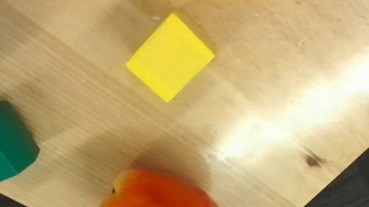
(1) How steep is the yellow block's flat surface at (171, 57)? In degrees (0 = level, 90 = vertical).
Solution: 2 degrees
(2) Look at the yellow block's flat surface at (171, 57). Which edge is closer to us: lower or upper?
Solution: upper
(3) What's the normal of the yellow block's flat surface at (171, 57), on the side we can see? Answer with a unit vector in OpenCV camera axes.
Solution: [0.01, 0.38, -0.92]
